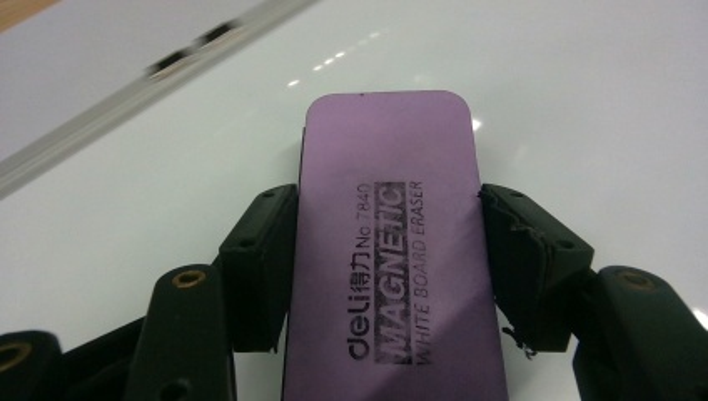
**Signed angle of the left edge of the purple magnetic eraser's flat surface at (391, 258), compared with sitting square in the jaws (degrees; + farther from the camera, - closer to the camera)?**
1

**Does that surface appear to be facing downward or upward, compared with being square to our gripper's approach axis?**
upward

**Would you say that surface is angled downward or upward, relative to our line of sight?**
upward

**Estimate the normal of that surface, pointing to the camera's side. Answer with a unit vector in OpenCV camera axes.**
[-0.02, -0.41, -0.91]

